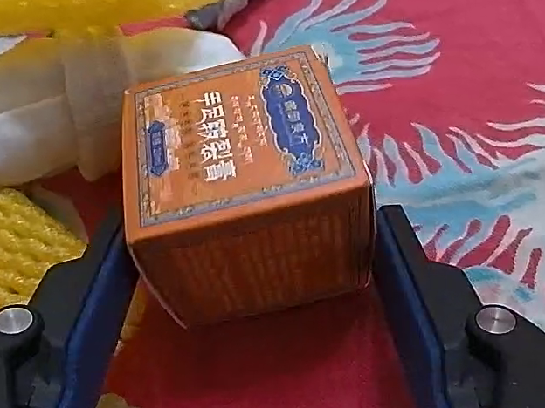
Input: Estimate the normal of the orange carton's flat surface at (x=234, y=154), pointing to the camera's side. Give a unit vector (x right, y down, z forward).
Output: x=-0.08, y=-0.54, z=-0.84
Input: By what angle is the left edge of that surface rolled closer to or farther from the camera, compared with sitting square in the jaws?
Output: 6° farther
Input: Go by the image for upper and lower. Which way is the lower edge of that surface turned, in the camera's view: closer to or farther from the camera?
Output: closer
